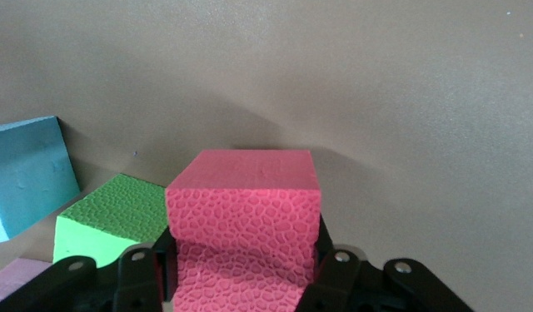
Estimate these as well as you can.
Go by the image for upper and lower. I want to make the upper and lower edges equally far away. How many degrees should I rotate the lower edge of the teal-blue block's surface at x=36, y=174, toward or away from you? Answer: Turn it 6° away from me.
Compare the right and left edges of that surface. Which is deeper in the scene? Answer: Right.
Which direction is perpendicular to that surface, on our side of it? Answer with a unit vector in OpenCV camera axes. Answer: [0.97, -0.12, -0.19]
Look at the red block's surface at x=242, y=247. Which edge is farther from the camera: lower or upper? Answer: Lower.
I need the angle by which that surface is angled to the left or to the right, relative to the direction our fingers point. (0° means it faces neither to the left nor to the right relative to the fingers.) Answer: 1° left.
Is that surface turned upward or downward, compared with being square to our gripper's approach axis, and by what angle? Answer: 4° down.
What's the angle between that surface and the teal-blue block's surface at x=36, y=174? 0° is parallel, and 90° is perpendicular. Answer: 83°.
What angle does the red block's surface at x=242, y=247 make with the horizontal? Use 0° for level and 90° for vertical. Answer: 6°.
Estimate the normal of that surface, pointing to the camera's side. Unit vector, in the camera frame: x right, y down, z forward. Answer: [-0.03, 0.27, -0.96]
